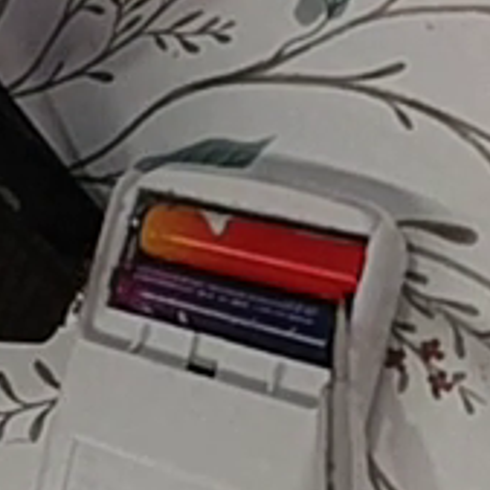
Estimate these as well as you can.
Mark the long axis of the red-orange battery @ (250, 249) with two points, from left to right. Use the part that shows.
(140, 225) and (361, 274)
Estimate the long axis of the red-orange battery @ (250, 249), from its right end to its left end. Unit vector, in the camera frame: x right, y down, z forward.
(-0.85, -0.19, 0.48)
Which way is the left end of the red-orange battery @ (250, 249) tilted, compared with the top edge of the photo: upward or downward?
upward
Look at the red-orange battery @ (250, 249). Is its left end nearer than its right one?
no
